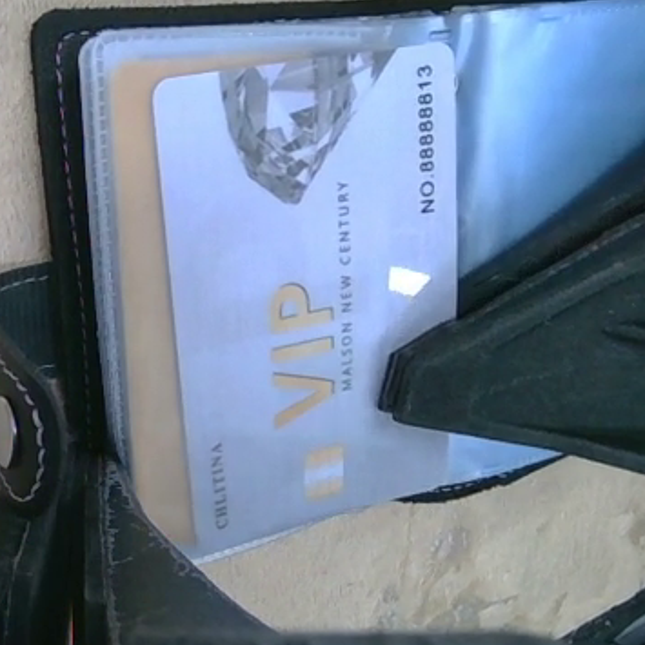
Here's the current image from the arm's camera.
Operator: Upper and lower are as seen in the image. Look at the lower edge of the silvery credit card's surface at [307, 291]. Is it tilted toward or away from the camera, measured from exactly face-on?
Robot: away
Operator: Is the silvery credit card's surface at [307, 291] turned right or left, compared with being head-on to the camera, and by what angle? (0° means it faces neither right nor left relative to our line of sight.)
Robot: right by 31 degrees
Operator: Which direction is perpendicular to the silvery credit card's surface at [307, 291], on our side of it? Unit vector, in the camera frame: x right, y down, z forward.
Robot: [0.51, 0.28, -0.81]
